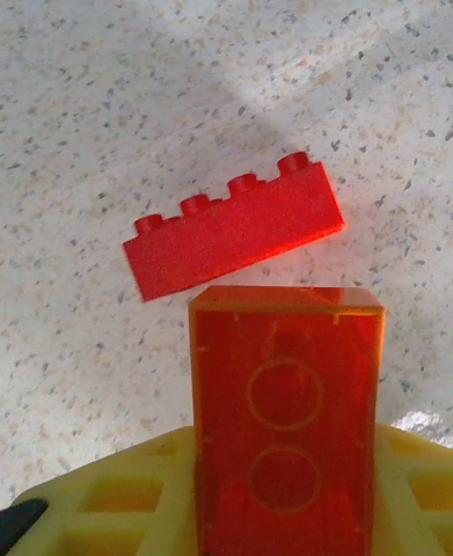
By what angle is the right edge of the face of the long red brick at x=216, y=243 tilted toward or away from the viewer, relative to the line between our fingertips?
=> 8 degrees toward.
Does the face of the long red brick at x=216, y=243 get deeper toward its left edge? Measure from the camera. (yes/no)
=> Yes.
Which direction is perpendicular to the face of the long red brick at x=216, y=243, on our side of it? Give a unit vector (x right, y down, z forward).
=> [-0.26, 0.03, -0.97]
